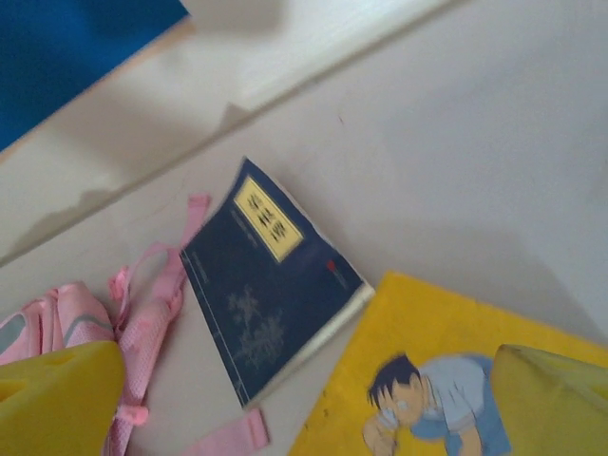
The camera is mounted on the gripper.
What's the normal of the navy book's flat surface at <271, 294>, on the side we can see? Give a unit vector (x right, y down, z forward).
[-0.55, -0.39, -0.74]
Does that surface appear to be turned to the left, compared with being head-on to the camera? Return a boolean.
true
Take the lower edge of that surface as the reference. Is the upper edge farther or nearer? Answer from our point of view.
farther
